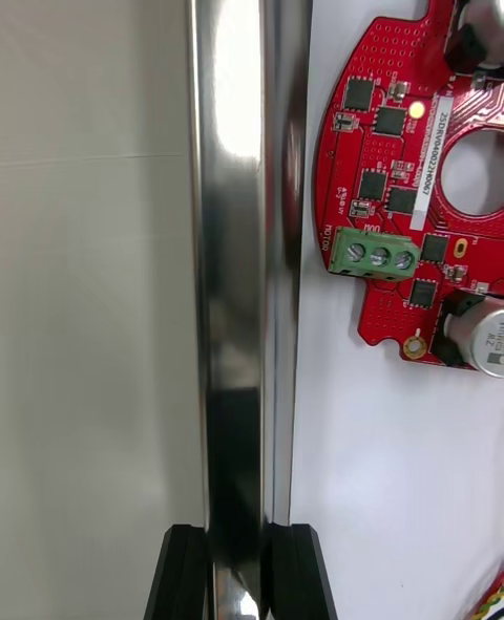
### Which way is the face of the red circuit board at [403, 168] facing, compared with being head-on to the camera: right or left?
Right.

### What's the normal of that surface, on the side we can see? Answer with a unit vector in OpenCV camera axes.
(0.09, 0.22, -0.97)

